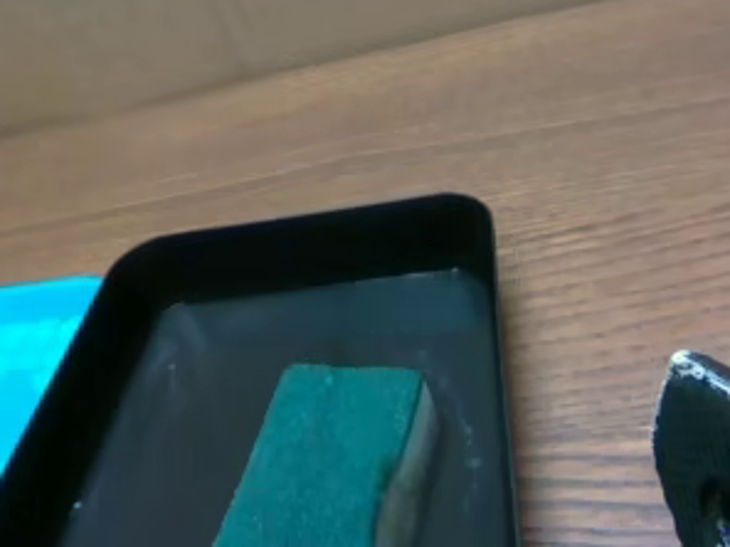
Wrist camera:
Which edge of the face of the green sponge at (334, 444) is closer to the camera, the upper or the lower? The lower edge.
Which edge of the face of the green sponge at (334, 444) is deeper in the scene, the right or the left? The left edge.
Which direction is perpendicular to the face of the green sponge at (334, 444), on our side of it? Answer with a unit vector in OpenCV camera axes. x=-0.24, y=-0.75, z=-0.62
